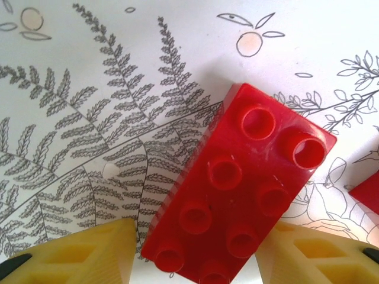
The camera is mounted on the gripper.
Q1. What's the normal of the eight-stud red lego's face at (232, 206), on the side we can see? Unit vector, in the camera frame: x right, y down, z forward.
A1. [-0.09, 0.25, -0.96]

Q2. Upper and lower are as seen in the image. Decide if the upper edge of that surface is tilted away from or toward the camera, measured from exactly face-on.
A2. toward

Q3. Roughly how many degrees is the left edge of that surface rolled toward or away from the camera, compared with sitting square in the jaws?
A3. away by 4 degrees

